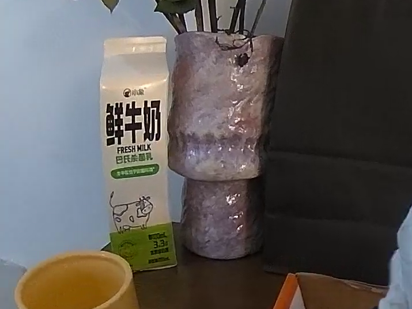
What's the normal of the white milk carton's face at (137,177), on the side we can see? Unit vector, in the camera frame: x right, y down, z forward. [0.22, 0.20, -0.96]
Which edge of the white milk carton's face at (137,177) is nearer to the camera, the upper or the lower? Upper.
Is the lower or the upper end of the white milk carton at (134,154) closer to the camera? Upper.
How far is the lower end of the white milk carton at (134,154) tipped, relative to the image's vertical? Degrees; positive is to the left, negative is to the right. 0
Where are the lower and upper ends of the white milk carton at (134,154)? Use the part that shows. (142,272) and (142,37)
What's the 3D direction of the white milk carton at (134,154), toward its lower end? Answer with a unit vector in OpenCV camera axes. [-0.01, 0.98, 0.17]
